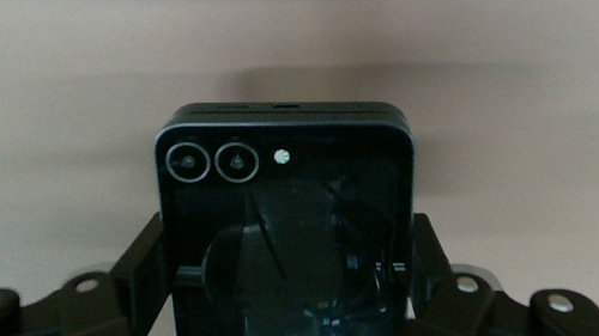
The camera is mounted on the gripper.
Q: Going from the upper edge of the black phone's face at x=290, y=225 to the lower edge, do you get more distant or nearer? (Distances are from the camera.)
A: More distant.
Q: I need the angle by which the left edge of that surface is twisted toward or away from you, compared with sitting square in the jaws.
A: 1 deg away from me.
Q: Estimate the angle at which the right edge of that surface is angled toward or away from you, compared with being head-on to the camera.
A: 5 deg toward me.
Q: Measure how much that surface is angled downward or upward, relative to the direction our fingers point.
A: 5 deg downward.
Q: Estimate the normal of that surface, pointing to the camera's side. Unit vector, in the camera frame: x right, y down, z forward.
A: [-0.06, 0.41, -0.91]
